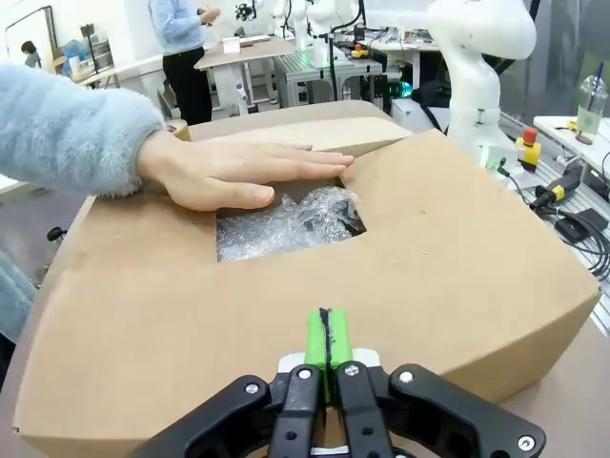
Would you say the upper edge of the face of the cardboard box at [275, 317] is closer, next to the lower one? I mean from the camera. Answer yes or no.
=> no
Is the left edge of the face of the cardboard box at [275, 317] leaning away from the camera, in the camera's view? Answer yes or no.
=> yes
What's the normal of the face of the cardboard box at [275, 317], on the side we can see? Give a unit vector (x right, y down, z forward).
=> x=-0.08, y=-0.81, z=-0.57
